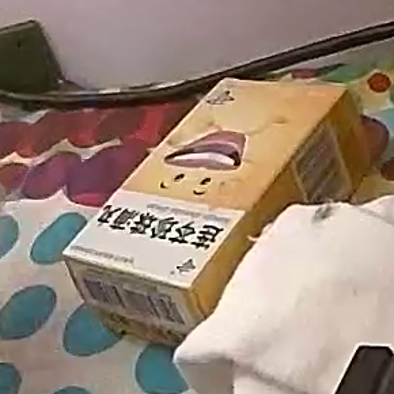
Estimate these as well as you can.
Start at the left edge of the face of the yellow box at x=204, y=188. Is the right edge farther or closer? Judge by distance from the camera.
closer
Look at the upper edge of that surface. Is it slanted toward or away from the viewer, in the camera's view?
away
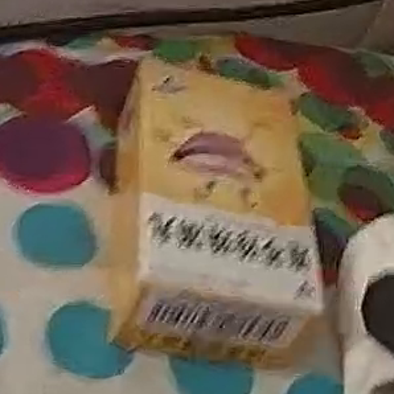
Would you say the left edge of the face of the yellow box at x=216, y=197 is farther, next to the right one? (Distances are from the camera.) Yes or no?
no
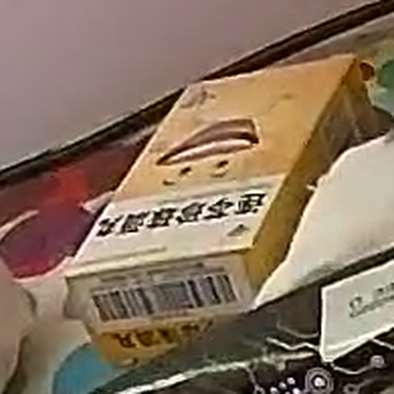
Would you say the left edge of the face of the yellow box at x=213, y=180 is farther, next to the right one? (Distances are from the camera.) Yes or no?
yes
